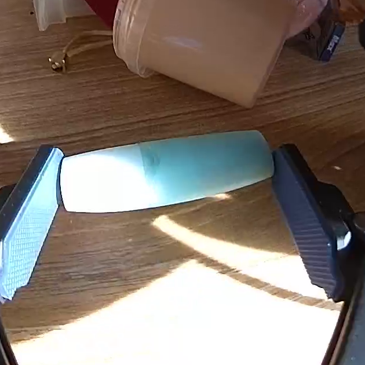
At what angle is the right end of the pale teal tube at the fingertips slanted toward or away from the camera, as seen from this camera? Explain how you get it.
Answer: Ends: right (270, 150); left (59, 188)
Axis, left to right (right, down, forward): (0.97, -0.19, 0.16)
Result: Away by 7 degrees
